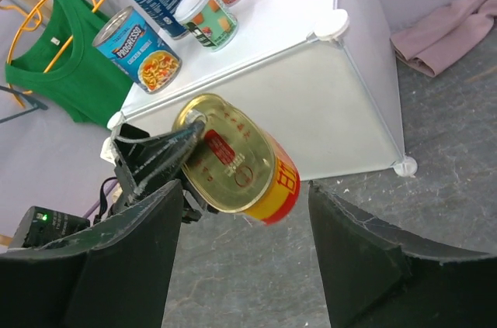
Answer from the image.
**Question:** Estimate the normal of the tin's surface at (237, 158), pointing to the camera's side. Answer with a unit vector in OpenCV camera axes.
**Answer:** x=-0.59, y=-0.36, z=-0.72

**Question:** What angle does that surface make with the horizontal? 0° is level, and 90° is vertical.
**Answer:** 7 deg

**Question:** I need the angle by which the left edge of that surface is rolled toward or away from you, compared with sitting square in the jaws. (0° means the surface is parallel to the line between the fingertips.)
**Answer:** 37 deg away

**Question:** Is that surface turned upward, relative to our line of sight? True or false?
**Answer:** True

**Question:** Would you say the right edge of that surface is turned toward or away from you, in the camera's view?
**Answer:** Toward

